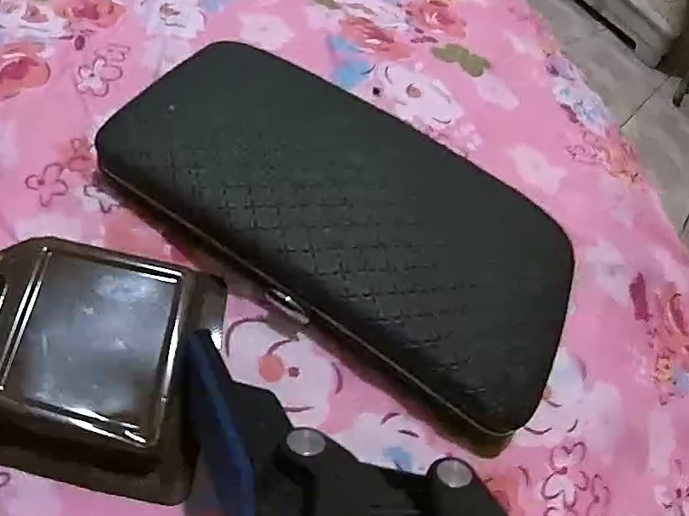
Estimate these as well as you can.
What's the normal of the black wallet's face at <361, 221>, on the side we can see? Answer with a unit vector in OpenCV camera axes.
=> (0.29, -0.53, -0.80)
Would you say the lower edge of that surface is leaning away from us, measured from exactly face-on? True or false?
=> False
